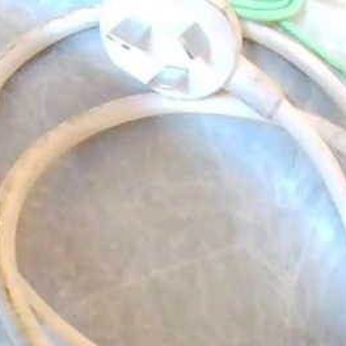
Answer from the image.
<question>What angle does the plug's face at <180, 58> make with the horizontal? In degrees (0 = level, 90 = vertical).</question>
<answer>54 degrees.</answer>
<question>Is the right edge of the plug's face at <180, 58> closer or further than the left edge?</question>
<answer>Closer.</answer>
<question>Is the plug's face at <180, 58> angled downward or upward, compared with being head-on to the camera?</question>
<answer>Downward.</answer>
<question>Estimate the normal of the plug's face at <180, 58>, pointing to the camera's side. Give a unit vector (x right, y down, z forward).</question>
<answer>x=-0.37, y=0.42, z=-0.83</answer>
